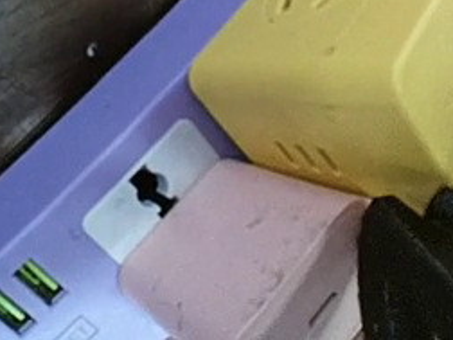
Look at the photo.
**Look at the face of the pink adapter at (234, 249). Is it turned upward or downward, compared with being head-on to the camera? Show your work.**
Normal (right, down, forward): x=-0.53, y=-0.60, z=-0.60
Result: up

